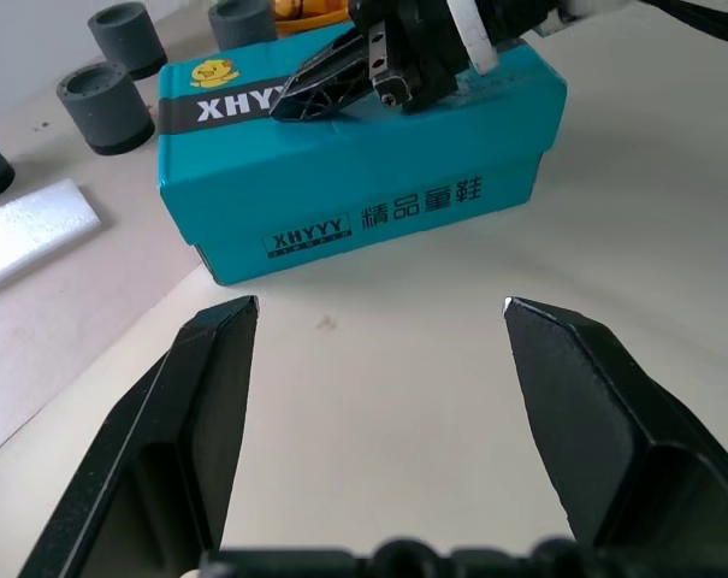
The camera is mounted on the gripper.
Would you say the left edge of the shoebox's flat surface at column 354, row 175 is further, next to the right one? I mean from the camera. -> No.
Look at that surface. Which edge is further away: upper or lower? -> Lower.
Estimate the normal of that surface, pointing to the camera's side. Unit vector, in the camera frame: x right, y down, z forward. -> x=0.27, y=0.76, z=-0.60
